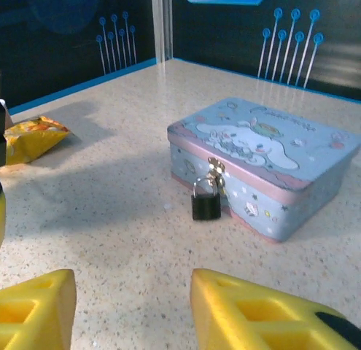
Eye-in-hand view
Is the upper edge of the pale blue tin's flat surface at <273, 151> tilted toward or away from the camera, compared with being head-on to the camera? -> Away
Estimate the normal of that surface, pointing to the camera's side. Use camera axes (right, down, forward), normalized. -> (-0.03, -0.78, -0.63)
